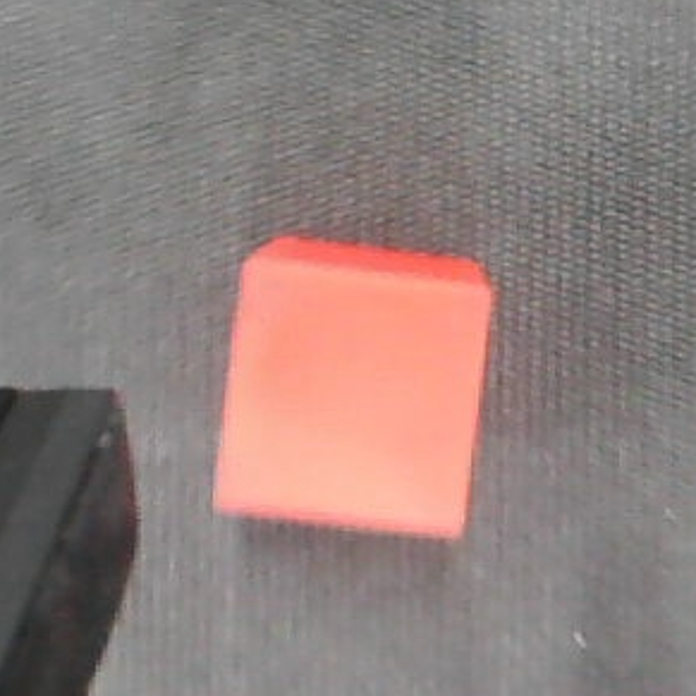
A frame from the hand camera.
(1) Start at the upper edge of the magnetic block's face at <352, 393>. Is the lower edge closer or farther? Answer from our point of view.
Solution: Farther.
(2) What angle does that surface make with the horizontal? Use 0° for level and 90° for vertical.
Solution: 2°.
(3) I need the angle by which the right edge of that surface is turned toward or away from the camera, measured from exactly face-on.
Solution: Toward by 4°.
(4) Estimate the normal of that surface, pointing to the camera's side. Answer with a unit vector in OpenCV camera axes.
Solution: x=-0.07, y=0.18, z=-0.98
